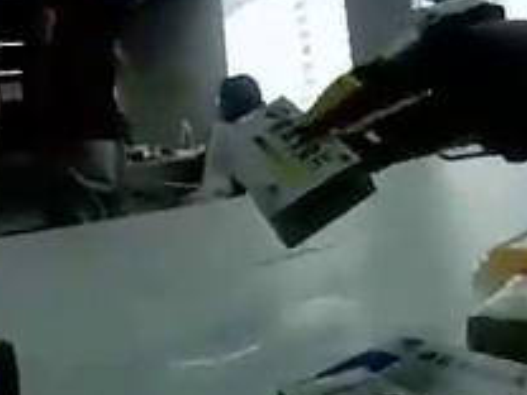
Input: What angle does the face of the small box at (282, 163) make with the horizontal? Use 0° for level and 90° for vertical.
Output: 37 deg.
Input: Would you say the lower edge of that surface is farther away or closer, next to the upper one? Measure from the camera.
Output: Closer.
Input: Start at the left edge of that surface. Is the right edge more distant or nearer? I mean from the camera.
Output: Nearer.
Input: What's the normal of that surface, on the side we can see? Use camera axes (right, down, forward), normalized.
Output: (-0.45, -0.67, -0.59)
